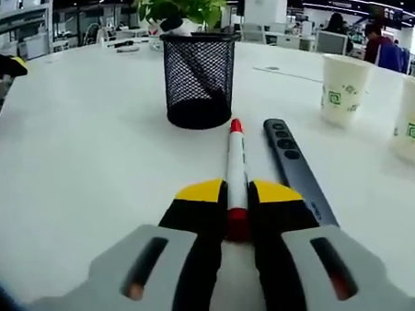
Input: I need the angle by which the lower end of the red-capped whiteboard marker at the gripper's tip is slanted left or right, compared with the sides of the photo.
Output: 1° right
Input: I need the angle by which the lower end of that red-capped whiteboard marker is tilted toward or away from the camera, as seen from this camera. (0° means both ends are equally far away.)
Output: 59° toward the camera
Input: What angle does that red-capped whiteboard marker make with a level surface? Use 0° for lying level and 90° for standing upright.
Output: 8°
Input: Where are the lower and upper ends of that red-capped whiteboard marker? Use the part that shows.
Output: (238, 241) and (236, 119)
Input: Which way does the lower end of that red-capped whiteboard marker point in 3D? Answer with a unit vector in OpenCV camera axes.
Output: [-0.13, 0.52, -0.85]
